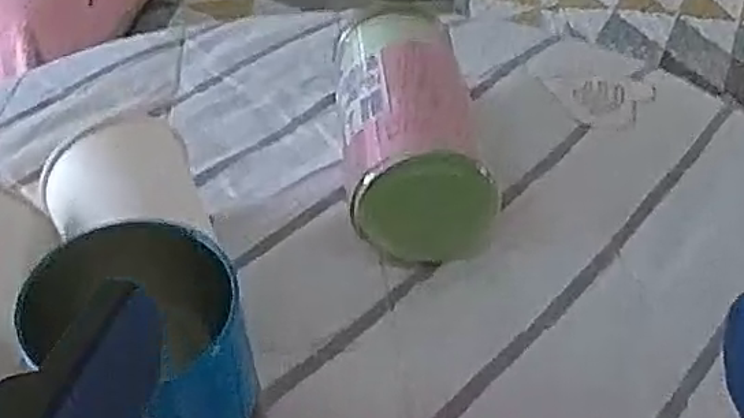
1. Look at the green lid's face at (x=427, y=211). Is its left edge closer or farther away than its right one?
closer
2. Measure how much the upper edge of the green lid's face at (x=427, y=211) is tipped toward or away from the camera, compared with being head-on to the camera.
toward by 38 deg
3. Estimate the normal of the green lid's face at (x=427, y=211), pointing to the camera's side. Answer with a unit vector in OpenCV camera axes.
(0.11, 0.60, -0.79)
